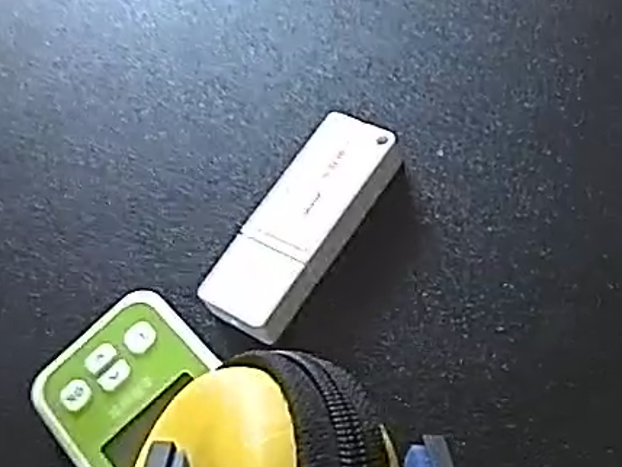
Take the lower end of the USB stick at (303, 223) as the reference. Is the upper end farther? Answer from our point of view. yep
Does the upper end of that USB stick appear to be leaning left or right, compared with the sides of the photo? right
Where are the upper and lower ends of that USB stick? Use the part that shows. (375, 119) and (230, 327)
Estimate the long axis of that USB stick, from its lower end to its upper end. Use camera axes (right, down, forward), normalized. (0.54, -0.78, 0.31)
